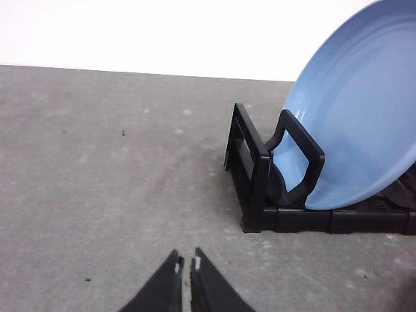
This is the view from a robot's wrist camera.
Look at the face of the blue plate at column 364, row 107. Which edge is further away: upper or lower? the upper edge
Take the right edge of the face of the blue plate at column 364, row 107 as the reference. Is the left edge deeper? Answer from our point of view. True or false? true
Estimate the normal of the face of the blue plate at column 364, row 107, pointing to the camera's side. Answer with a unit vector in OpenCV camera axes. (-0.91, -0.31, -0.29)
